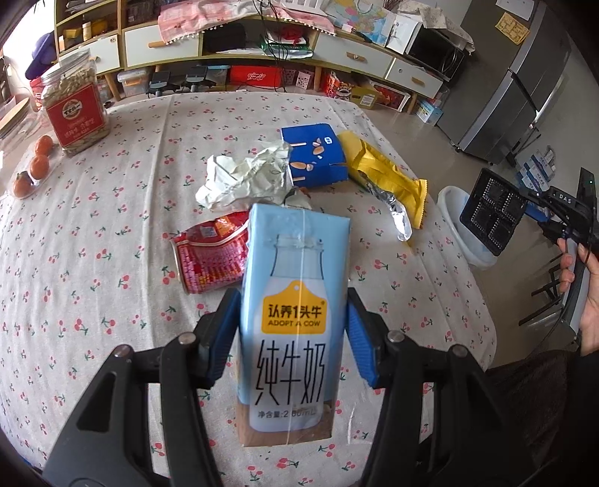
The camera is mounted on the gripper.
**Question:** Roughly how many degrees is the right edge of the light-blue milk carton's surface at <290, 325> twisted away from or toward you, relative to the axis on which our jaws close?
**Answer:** away from me by 11 degrees

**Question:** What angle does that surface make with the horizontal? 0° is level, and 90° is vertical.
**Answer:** 17 degrees

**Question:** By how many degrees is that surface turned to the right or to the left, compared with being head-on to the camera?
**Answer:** to the right by 13 degrees

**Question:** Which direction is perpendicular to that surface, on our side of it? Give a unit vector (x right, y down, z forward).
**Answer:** x=0.25, y=-0.20, z=-0.95

